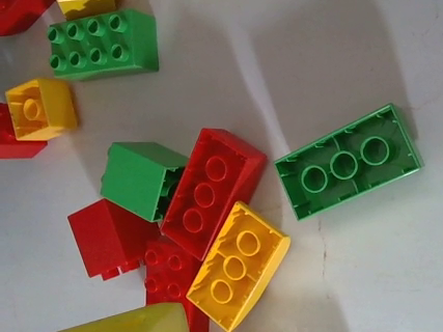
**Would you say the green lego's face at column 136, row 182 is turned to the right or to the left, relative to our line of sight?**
left

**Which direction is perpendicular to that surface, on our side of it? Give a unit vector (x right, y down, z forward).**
x=-0.55, y=0.06, z=-0.83

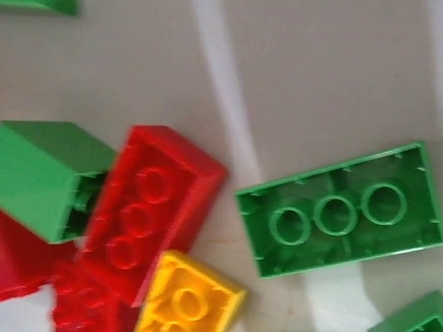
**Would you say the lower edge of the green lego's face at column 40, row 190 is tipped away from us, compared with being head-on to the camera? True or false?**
true

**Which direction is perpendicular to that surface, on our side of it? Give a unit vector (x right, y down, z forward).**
x=-0.48, y=0.09, z=-0.87

